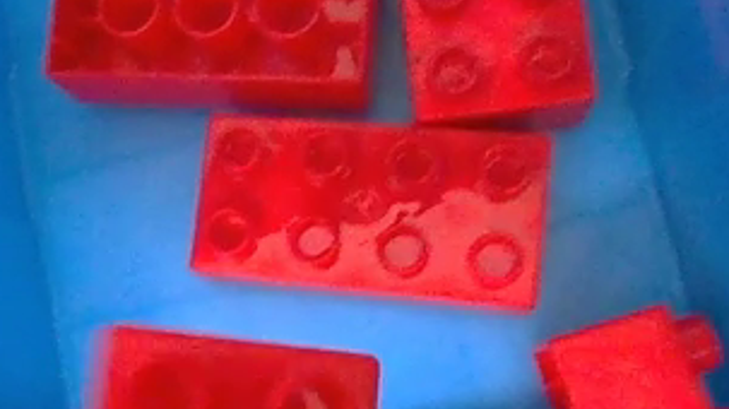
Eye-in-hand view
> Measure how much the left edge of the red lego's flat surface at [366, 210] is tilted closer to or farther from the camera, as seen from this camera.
5° farther from the camera
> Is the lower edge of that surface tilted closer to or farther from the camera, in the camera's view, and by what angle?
7° closer to the camera
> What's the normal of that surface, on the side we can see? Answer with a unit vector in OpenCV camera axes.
(-0.09, -0.13, -0.99)
